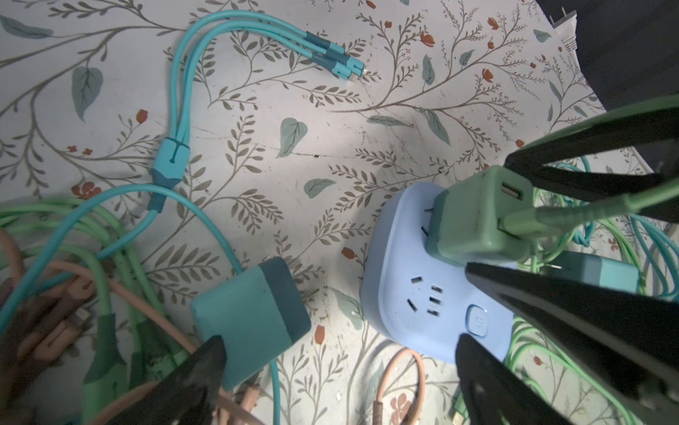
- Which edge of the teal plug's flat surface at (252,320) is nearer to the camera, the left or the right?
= Left.
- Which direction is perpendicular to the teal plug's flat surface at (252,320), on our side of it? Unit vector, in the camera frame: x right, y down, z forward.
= [0.47, -0.27, -0.84]
